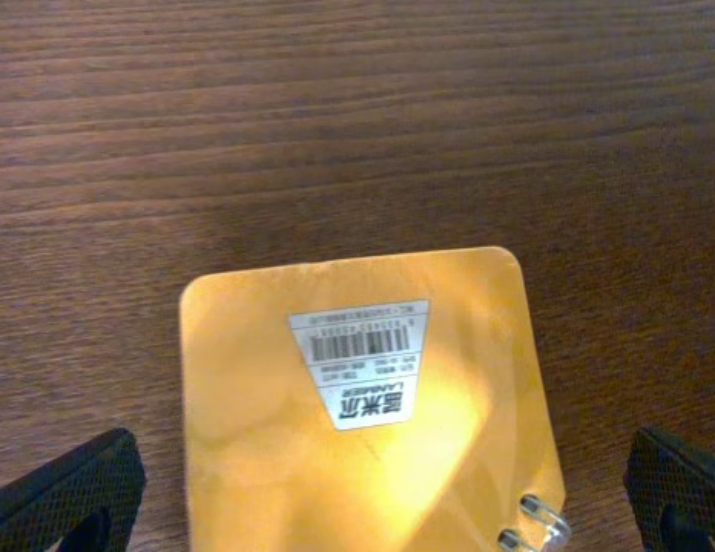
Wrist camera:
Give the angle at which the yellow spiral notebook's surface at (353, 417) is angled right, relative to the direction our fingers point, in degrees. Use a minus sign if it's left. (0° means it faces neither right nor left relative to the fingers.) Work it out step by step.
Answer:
Normal (right, down, forward): x=0.03, y=-0.23, z=-0.97
Fingers: x=0.06, y=-0.44, z=0.90
Result: 7
